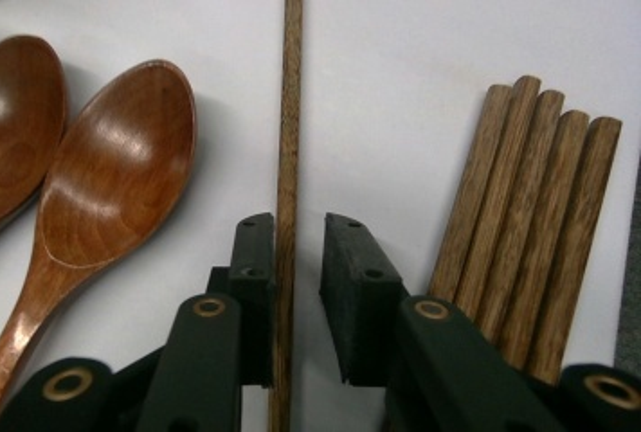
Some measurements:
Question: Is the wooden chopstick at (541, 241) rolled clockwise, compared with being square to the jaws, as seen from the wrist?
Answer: yes

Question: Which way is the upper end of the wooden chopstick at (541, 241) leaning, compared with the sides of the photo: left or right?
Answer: right

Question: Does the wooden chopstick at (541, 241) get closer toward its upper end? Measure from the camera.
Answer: no

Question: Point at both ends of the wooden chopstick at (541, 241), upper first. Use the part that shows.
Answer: (576, 112) and (507, 364)

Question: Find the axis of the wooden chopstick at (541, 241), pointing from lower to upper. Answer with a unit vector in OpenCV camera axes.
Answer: (0.37, -0.88, 0.29)

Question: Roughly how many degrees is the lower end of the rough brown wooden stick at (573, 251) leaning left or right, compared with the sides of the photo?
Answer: 15 degrees left

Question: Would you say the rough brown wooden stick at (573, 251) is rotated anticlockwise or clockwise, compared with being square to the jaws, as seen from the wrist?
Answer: clockwise

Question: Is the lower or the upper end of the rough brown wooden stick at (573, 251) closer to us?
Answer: lower

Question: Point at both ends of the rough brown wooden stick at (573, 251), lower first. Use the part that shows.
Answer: (539, 378) and (609, 117)

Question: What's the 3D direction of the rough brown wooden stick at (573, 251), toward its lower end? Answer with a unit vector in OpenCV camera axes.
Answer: (-0.39, 0.87, -0.31)

